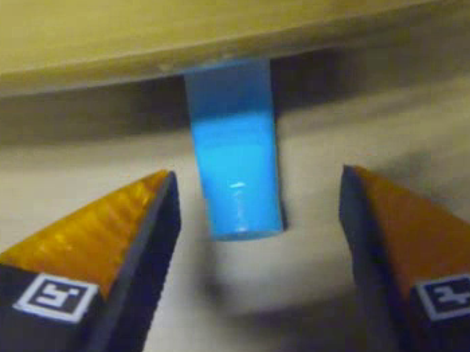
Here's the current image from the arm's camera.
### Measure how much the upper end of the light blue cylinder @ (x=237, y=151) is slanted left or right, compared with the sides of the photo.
Left by 7°.

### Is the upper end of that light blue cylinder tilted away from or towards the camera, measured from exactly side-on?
Away.

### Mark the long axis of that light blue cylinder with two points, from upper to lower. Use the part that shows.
(x=228, y=61) and (x=248, y=240)

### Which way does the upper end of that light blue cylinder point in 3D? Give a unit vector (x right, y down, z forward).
(-0.09, -0.98, 0.17)

